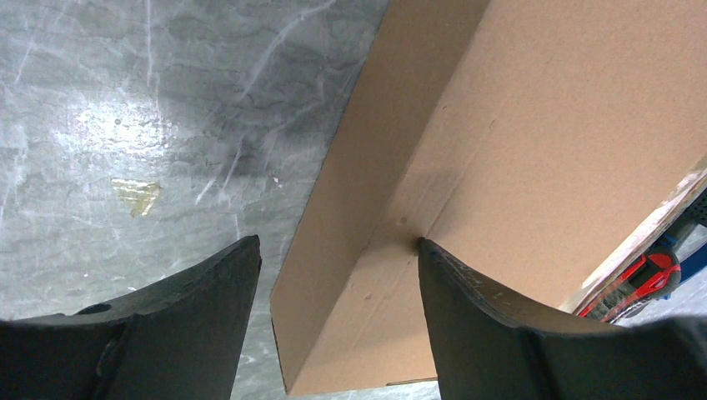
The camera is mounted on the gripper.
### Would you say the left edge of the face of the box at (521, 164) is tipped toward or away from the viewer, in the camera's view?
toward the viewer

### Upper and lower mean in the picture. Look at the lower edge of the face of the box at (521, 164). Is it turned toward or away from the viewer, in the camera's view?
away from the viewer

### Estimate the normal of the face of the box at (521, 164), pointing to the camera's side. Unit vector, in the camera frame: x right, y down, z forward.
(0.32, 0.55, -0.77)

